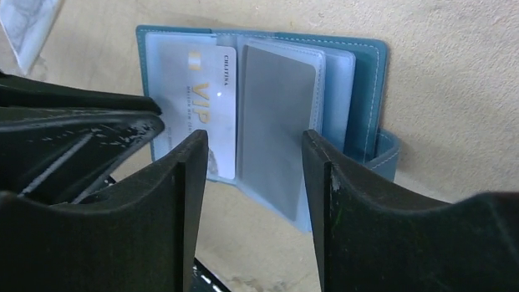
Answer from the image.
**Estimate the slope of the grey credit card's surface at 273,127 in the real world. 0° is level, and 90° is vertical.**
12°

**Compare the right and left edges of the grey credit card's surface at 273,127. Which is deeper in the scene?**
left

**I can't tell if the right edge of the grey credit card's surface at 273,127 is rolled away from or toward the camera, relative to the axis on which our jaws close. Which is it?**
toward

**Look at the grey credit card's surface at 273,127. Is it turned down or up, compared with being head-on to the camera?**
down

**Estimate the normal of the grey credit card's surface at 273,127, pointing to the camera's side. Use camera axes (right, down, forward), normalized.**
(-0.72, 0.26, -0.65)

